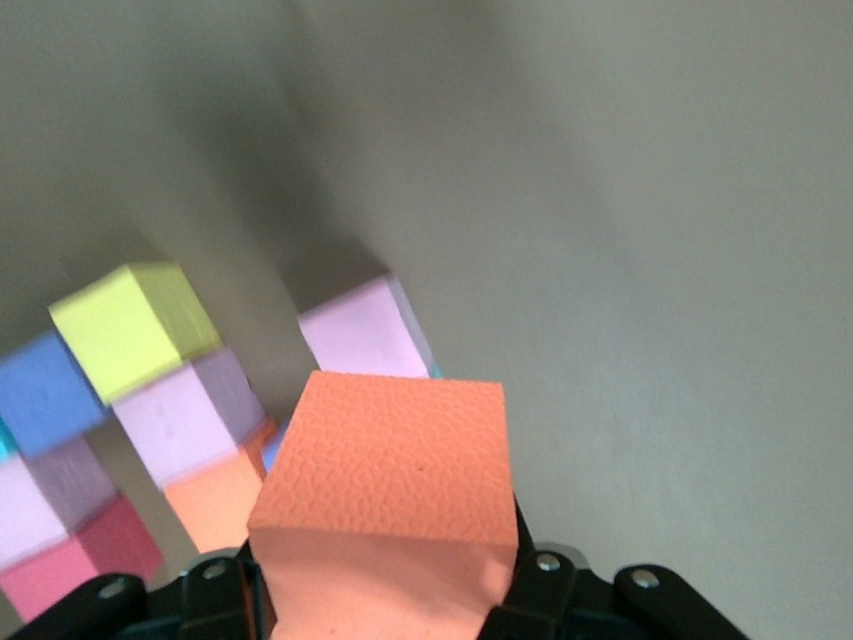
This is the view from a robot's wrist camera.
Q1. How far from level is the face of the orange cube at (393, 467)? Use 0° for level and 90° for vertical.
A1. 69 degrees.

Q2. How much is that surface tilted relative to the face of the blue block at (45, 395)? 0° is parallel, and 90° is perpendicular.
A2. 70 degrees.

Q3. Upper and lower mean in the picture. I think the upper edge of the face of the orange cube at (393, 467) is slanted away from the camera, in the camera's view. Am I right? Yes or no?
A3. Yes.

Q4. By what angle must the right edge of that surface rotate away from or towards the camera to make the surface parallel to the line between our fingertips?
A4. Turn it towards the camera by 3 degrees.

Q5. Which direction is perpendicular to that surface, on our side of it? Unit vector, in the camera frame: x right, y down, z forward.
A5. x=0.04, y=-0.87, z=-0.49

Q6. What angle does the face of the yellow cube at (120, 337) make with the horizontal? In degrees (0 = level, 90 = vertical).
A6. 1 degree.

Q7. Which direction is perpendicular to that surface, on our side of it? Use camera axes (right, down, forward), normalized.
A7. x=-0.03, y=0.12, z=-0.99

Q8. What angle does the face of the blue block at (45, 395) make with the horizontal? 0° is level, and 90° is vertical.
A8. 2 degrees.

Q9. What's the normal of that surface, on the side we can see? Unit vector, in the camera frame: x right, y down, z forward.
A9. x=-0.06, y=0.16, z=-0.98

